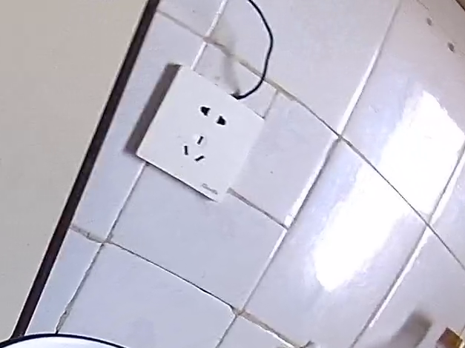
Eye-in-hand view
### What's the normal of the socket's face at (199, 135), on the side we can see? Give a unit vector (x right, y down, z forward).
(0.43, 0.19, -0.88)

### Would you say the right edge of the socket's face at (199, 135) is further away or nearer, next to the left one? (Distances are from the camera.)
Further away.

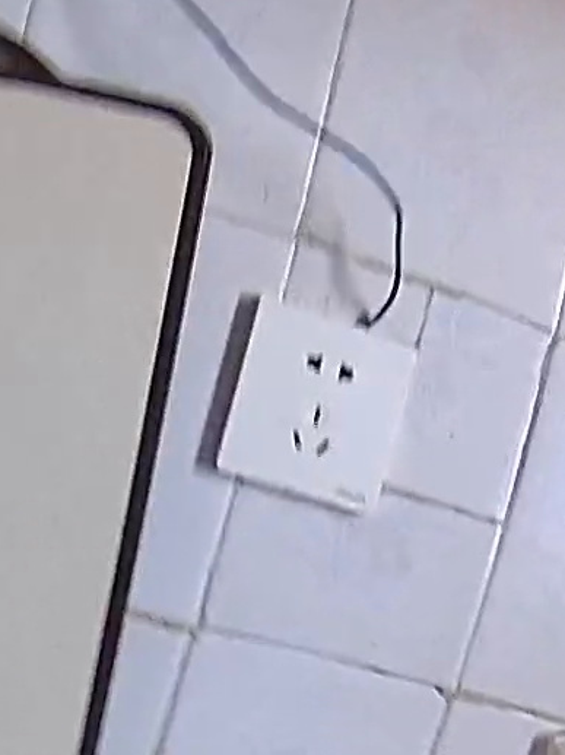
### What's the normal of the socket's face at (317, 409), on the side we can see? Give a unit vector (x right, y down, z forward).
(0.30, 0.02, -0.95)

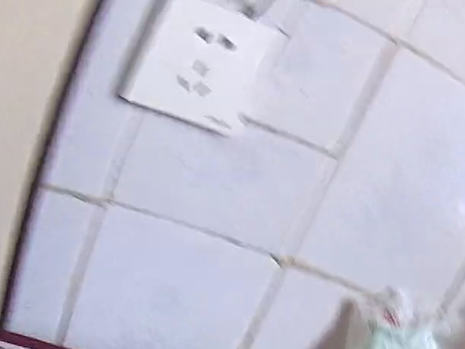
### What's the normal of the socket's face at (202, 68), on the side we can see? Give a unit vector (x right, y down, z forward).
(0.12, 0.15, -0.98)

